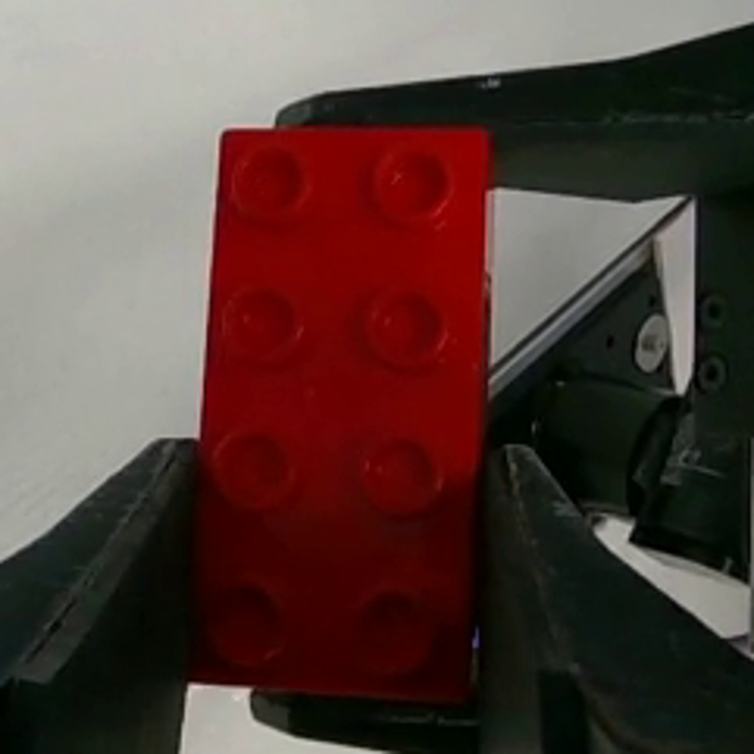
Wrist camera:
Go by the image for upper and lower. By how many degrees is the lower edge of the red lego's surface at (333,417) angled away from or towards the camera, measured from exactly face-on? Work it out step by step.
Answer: Normal (right, down, forward): [-0.06, -0.06, -1.00]
Result: Towards the camera by 2 deg.
